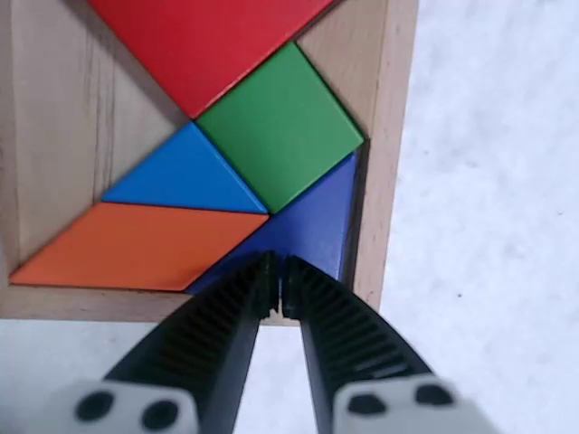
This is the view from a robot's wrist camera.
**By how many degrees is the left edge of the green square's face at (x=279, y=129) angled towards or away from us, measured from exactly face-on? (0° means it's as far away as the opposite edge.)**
Towards us by 4 deg.

